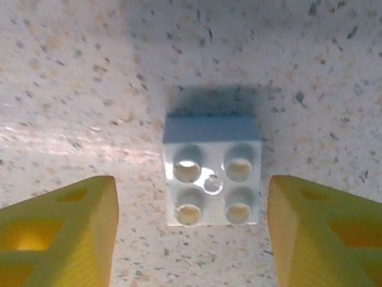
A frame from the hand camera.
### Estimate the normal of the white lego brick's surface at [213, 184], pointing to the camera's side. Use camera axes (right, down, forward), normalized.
(0.03, 0.43, -0.90)

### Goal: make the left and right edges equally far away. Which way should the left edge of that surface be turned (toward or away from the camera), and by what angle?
turn it away from the camera by 5°

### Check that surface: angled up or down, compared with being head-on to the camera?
down

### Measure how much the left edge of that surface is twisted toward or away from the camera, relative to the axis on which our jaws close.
toward the camera by 2°

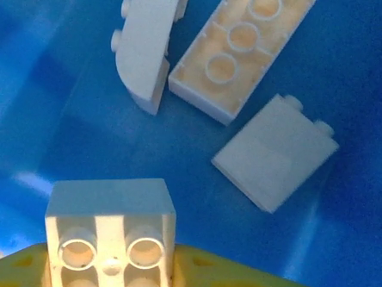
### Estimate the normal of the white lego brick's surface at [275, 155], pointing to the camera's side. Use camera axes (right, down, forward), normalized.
(0.02, -0.11, -0.99)

